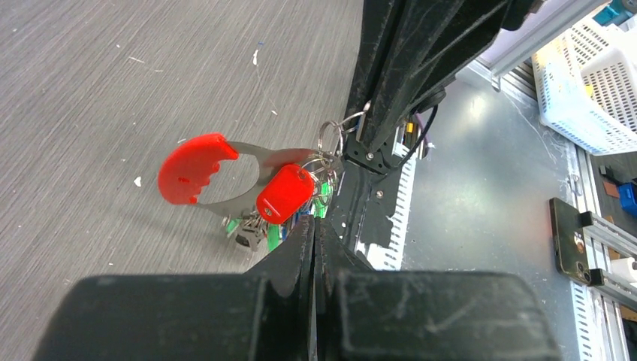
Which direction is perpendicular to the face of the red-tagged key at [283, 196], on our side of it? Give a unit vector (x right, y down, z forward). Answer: [-0.39, 0.42, -0.82]
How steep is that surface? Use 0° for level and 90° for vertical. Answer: 69°.
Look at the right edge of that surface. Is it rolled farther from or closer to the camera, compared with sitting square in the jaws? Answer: Closer.
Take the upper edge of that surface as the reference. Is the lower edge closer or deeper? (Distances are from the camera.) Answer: Deeper.
